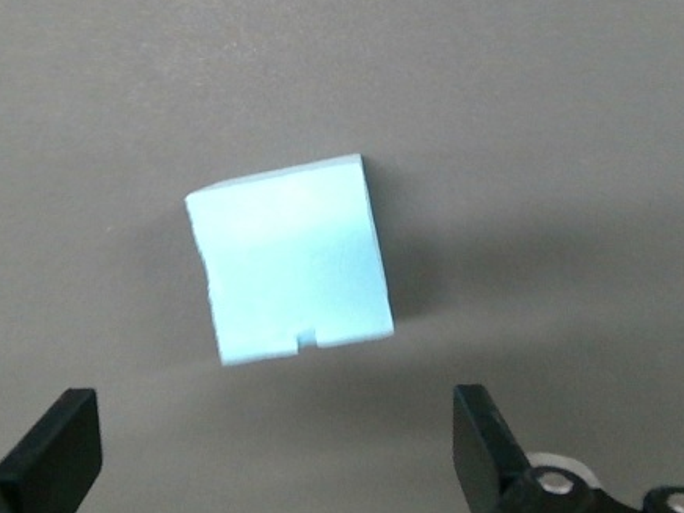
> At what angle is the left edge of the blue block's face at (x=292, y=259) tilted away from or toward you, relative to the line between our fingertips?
3 deg away from me
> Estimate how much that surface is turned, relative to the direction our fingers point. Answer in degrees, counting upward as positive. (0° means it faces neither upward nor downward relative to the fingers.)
0
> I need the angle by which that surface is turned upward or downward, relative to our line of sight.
11 deg downward
